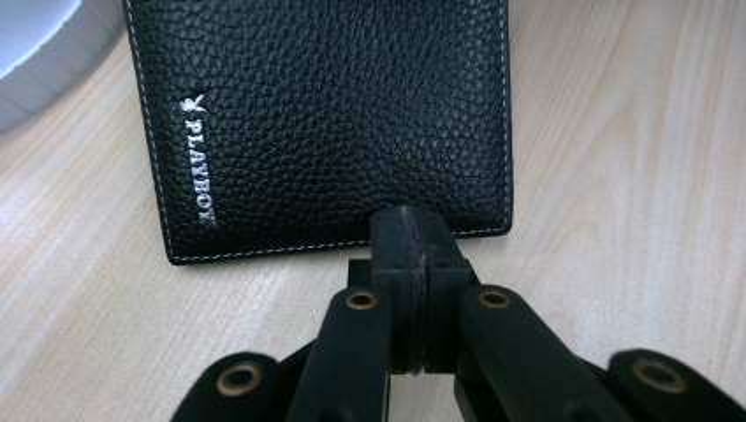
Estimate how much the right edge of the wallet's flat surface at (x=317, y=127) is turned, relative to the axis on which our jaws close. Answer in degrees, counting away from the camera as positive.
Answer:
5
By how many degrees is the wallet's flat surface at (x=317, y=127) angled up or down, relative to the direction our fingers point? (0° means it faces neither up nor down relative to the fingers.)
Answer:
12° up
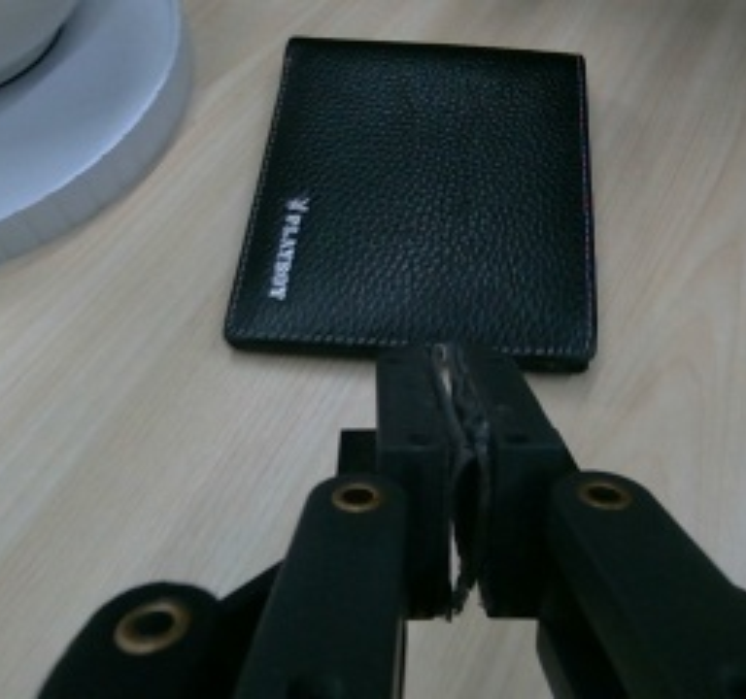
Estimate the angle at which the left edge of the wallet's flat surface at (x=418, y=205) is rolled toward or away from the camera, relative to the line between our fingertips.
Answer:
1° away
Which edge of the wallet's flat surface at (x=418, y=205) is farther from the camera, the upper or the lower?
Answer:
Upper
